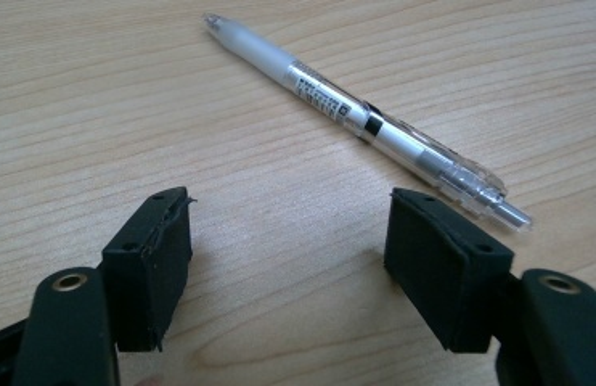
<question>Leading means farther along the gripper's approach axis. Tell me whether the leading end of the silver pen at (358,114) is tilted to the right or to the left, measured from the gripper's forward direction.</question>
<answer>to the left</answer>
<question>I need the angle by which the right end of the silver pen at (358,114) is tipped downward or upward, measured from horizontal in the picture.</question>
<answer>downward by 32°</answer>
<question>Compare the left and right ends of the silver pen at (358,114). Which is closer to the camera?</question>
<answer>the right end</answer>
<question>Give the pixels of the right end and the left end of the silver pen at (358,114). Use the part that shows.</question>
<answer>(533,225) and (203,18)</answer>
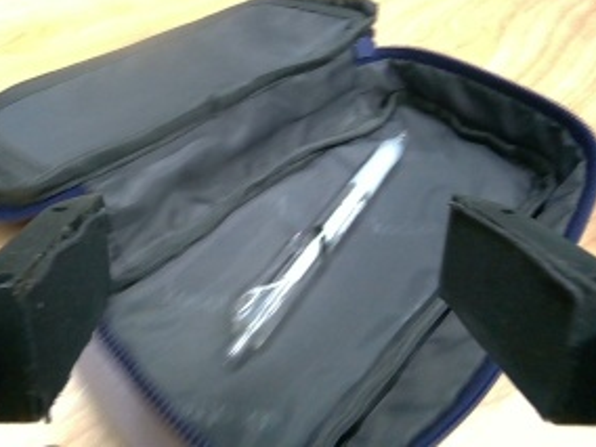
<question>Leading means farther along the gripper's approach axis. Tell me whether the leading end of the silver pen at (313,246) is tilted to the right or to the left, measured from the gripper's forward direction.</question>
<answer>to the right</answer>
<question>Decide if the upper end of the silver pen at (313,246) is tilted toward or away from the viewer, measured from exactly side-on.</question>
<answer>away from the viewer</answer>
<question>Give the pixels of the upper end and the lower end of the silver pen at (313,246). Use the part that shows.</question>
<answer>(405,133) and (223,356)</answer>
